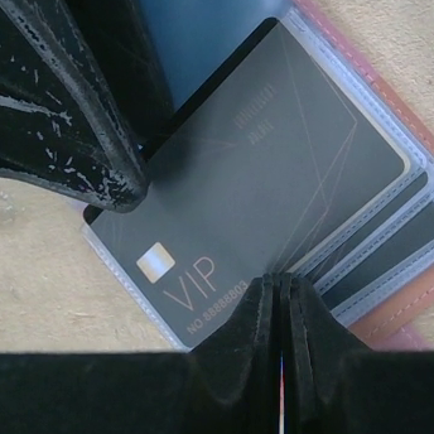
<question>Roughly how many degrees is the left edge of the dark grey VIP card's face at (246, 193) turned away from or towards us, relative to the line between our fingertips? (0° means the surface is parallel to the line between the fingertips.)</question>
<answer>10 deg away from us</answer>
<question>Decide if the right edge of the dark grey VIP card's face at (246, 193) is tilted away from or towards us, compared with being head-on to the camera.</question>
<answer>towards us</answer>
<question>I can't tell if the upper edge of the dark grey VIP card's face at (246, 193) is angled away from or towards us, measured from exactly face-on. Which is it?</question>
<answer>towards us</answer>
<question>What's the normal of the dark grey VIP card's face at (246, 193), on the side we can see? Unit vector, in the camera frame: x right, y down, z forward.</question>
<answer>x=-0.30, y=0.21, z=-0.93</answer>
